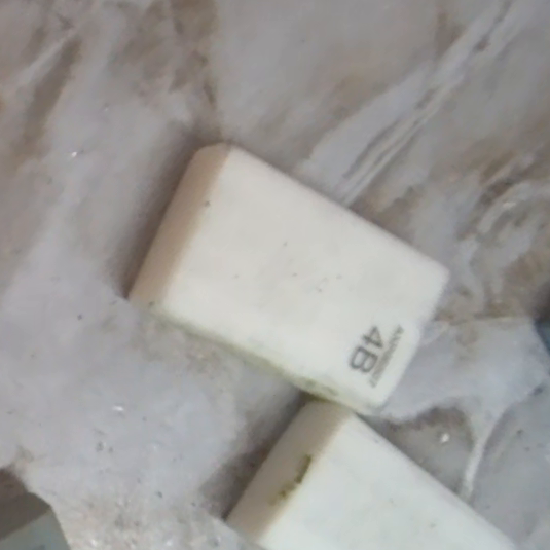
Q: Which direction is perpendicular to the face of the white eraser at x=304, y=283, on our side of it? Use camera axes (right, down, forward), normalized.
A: x=0.61, y=0.09, z=-0.79
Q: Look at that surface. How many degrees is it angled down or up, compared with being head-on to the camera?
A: 8 degrees down
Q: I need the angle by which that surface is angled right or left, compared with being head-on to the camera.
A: 40 degrees right
